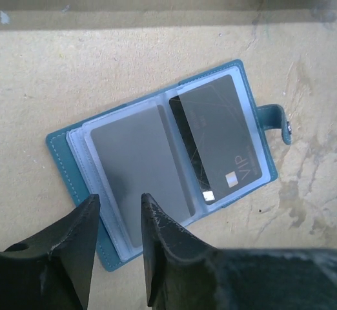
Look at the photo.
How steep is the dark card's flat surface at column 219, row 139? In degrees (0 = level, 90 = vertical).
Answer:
2 degrees.
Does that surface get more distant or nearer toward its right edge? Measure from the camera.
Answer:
More distant.
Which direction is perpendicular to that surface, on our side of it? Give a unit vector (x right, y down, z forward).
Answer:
x=0.42, y=0.05, z=-0.91
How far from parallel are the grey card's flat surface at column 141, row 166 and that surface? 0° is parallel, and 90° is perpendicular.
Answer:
3 degrees.
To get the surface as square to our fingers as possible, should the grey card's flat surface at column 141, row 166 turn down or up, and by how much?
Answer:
Turn it down by 42 degrees.
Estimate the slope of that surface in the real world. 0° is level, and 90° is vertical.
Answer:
2 degrees.
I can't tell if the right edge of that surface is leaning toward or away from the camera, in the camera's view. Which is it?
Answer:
Away from the camera.
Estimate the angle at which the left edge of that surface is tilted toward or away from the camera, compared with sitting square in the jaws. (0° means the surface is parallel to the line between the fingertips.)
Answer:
Toward the camera by 18 degrees.
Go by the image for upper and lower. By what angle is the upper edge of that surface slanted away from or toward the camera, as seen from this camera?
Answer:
Toward the camera by 8 degrees.
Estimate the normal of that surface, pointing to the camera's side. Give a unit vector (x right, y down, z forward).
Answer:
x=0.45, y=0.09, z=-0.89
